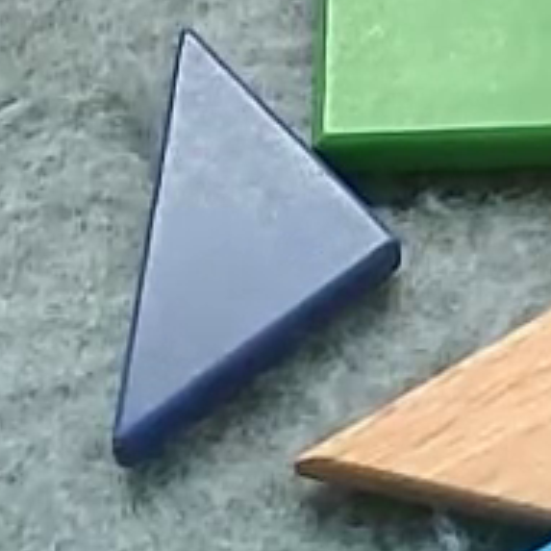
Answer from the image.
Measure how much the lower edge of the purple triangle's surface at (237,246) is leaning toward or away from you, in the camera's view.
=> Toward by 27°
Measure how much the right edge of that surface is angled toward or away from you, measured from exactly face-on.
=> Toward by 7°
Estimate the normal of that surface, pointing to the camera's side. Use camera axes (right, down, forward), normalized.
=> [-0.08, -0.44, -0.90]
